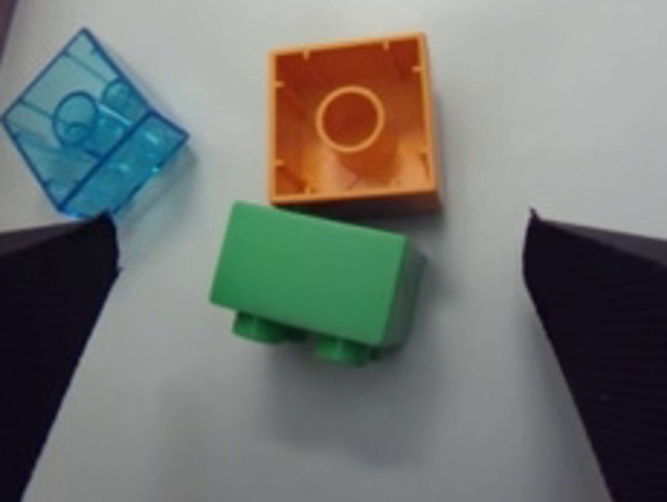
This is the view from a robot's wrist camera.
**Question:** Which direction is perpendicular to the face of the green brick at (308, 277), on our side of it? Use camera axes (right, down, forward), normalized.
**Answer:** (-0.22, -0.11, -0.97)

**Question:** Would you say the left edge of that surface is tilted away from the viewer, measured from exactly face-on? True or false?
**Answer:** True.

